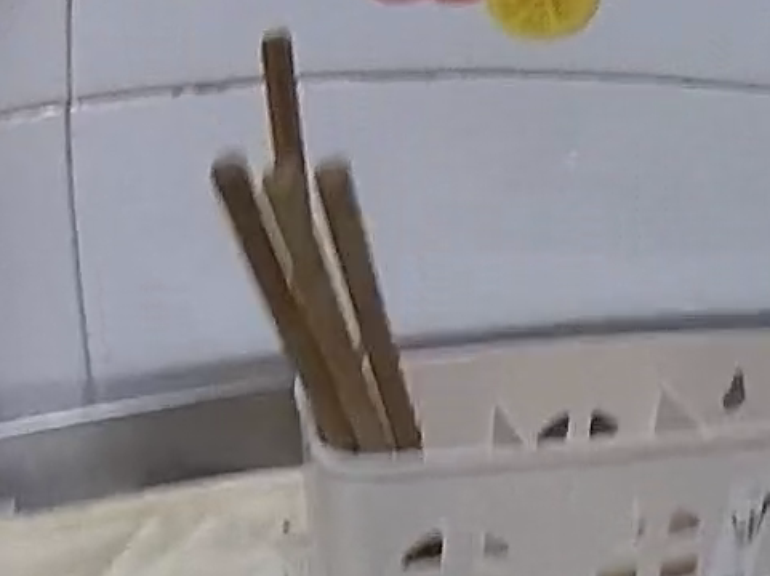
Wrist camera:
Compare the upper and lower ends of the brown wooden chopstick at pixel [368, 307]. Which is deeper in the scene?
Lower.
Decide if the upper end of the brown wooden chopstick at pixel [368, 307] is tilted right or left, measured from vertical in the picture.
Left.
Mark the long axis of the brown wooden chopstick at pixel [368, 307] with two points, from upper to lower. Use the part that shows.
[331, 161] and [410, 452]
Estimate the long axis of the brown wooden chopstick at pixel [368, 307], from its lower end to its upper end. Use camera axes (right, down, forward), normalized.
(-0.19, -0.71, -0.67)
